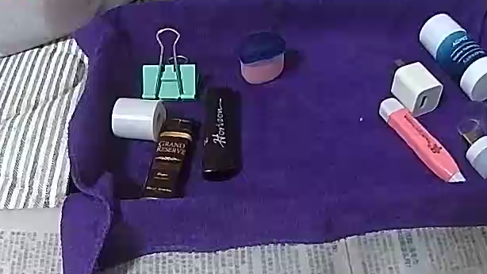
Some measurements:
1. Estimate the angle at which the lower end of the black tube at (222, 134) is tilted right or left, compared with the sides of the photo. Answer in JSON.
{"direction": "left", "degrees": 3}
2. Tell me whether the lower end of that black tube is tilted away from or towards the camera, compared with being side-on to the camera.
Towards
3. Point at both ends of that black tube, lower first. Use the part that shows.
(220, 181) and (225, 86)
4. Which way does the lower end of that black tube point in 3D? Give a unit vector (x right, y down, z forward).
(-0.01, 0.75, -0.67)
